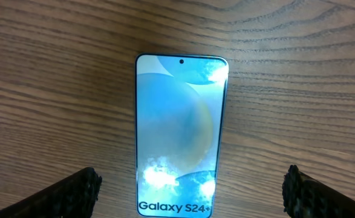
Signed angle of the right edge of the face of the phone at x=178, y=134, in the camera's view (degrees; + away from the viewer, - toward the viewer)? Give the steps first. Normal (right, down, forward): (-0.08, 0.26, -0.96)
Result: -5
